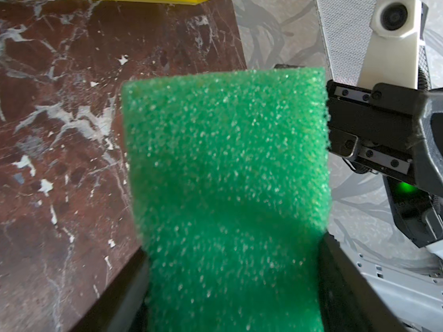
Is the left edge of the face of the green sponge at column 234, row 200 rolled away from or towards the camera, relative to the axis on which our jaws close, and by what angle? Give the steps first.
Normal (right, down, forward): [0.03, 0.18, -0.98]
Line between the fingertips: [1.00, 0.00, -0.05]
Result: 5° towards
